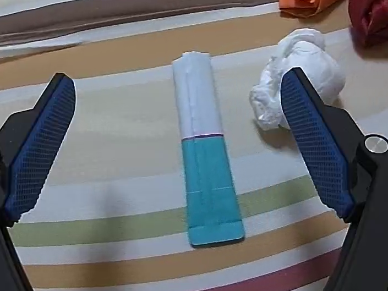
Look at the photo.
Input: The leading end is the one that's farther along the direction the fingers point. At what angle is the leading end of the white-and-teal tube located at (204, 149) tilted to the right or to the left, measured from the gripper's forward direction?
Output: to the left by 7 degrees
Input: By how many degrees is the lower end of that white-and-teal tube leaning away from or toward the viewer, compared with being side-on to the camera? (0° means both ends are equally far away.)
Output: toward the viewer by 14 degrees
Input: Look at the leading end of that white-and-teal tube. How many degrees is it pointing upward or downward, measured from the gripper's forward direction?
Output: upward by 34 degrees
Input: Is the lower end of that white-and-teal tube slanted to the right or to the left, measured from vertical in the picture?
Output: to the right
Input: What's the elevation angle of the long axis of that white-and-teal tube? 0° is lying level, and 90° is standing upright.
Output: 3 degrees
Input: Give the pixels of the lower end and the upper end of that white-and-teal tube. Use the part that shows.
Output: (218, 245) and (189, 51)
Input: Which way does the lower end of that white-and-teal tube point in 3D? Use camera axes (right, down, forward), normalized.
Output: [0.13, 0.96, -0.25]
